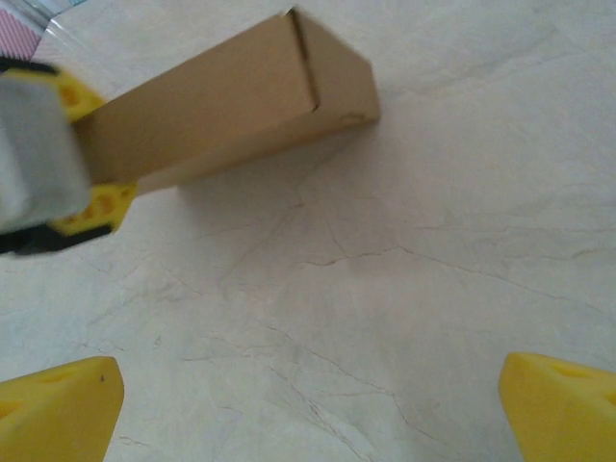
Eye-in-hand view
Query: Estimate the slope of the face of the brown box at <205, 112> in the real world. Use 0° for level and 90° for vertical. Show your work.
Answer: Normal (right, down, forward): [-0.33, 0.24, -0.92]
Up: [-0.44, -0.36, -0.82]
Result: 36°
